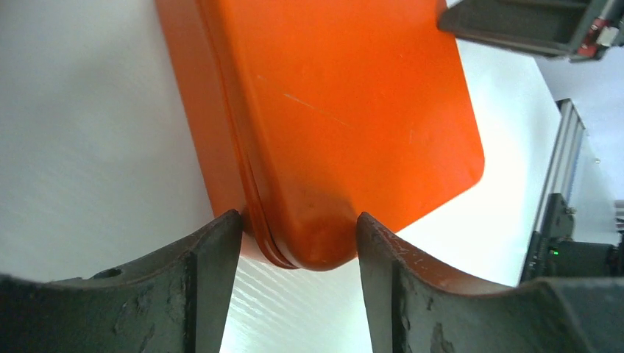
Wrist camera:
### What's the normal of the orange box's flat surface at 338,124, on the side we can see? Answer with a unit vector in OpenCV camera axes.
[0.56, -0.11, -0.82]

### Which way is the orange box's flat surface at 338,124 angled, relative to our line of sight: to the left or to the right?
Right

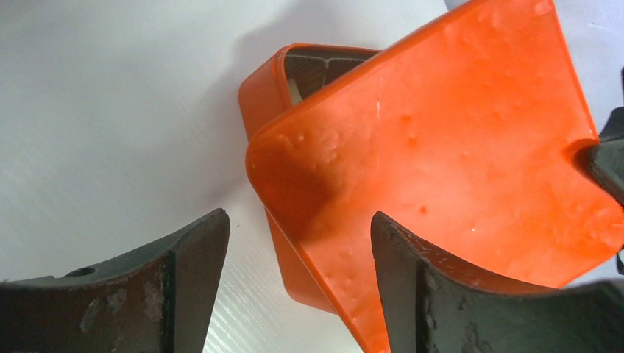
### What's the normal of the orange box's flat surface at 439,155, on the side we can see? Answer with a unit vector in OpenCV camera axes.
[0.18, 0.14, -0.97]

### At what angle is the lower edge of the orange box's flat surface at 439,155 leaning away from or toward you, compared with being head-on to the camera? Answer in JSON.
{"direction": "away", "degrees": 6}

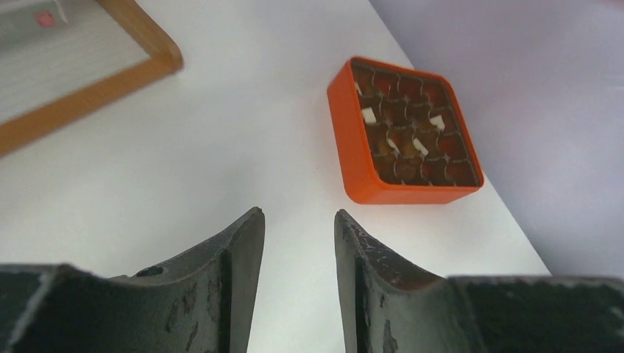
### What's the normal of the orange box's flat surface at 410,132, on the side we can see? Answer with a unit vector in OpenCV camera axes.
[0.39, -0.40, -0.83]

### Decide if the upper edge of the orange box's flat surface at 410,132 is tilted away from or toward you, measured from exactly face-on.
Away

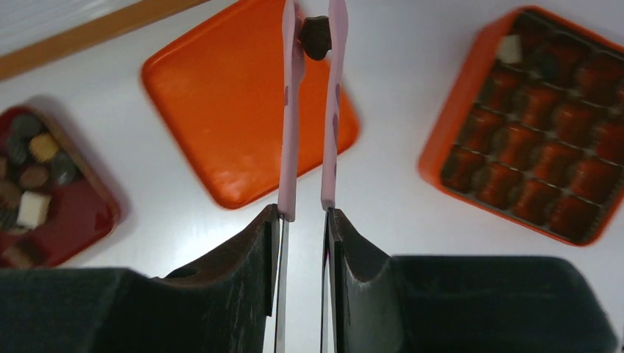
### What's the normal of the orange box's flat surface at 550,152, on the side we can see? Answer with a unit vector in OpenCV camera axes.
[-0.08, 0.17, -0.98]

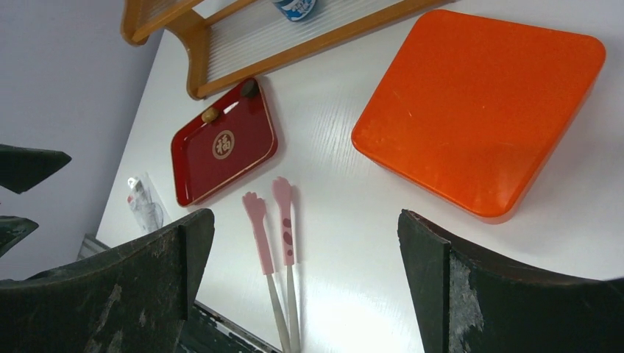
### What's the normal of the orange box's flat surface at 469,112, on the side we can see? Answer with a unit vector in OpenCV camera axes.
[-0.52, -0.21, -0.83]

